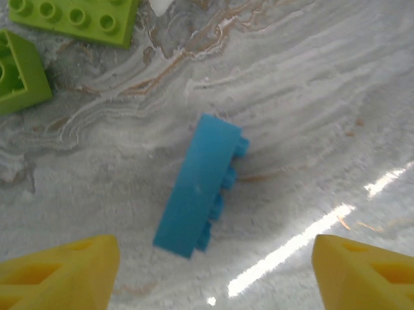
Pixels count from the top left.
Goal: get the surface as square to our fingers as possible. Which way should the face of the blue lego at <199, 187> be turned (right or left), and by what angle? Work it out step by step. Normal (right, down, forward): (-0.06, 0.05, -1.00)
Fingers: (0.03, -0.44, 0.90)
Result: Turn it right by 2 degrees.
